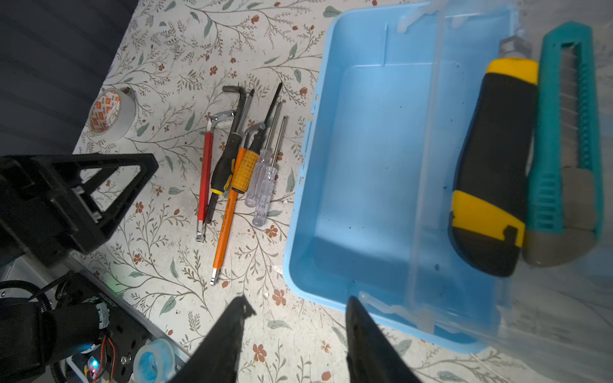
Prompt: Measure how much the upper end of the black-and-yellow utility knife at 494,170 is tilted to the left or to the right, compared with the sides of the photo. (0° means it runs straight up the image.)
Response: Right by 8 degrees

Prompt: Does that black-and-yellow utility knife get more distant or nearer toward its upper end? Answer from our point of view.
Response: More distant

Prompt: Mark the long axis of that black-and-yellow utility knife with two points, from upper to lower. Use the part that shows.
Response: 510,56 and 480,272

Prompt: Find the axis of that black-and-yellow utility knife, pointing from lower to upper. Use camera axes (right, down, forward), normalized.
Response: (0.27, -0.95, 0.15)

